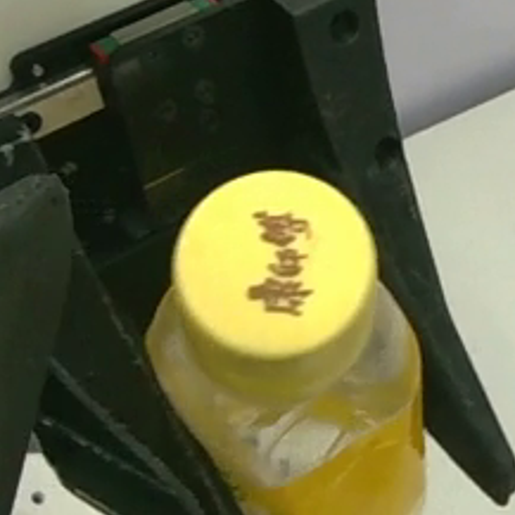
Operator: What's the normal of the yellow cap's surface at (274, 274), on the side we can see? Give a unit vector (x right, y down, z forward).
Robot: x=-0.05, y=-0.37, z=-0.93
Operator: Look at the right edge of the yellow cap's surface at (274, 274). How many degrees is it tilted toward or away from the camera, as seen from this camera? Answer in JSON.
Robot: {"direction": "toward", "degrees": 2}
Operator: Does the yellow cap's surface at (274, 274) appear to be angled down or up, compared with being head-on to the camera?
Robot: Up
